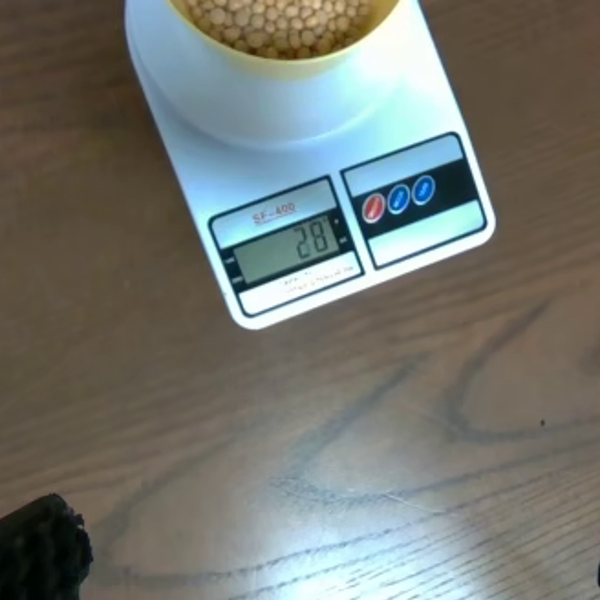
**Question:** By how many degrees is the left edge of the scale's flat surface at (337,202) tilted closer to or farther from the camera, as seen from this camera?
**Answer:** Closer by 7 deg

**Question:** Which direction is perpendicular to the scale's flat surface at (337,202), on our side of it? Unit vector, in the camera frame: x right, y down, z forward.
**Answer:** [0.06, 0.02, -1.00]

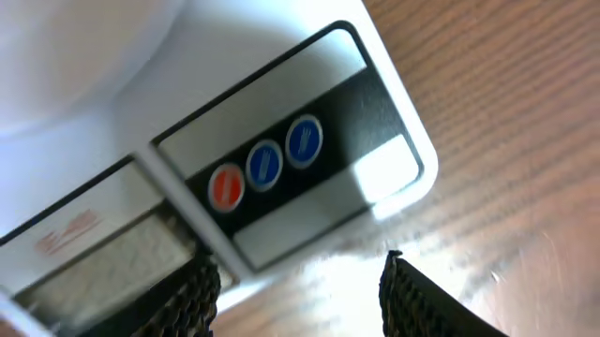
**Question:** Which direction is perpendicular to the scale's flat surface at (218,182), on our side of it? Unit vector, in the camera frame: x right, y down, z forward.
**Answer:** [0.07, 0.27, -0.96]

